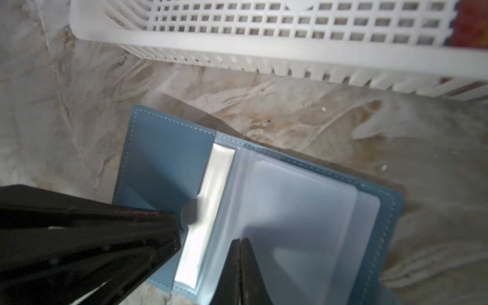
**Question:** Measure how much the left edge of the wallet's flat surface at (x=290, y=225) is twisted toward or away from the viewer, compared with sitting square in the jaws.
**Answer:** Away from the viewer by 19°

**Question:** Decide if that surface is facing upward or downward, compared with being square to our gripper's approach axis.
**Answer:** Upward

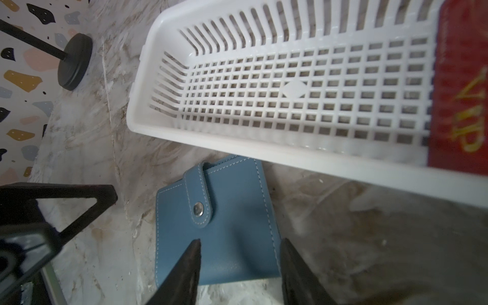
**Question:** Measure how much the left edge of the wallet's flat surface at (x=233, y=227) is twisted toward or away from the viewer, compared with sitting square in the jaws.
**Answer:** Away from the viewer by 27°

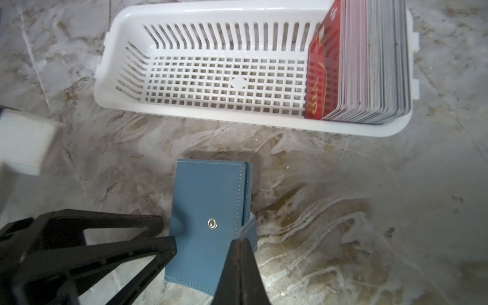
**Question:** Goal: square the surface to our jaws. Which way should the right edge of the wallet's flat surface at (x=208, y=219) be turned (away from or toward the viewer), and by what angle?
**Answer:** Turn it away from the viewer by 18°

